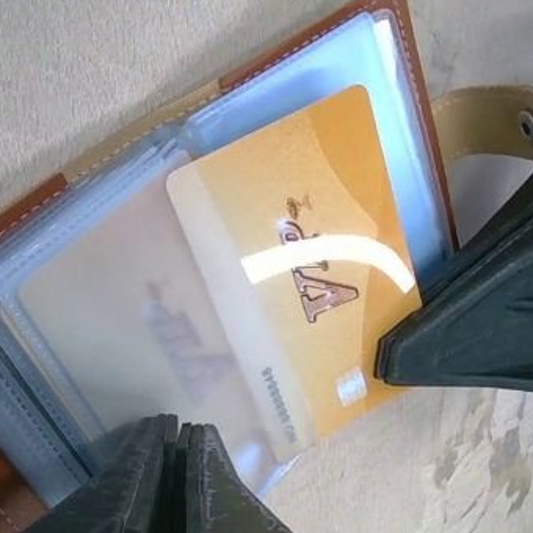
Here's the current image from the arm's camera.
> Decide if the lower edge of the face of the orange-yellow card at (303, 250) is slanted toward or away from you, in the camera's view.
away from me
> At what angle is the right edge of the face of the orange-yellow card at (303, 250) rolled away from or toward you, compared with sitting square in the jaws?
25 degrees away from me
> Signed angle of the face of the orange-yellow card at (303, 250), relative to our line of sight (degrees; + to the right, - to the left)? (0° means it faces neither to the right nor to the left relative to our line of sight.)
33
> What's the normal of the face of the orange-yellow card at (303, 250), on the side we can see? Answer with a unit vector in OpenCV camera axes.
[0.49, 0.21, -0.84]
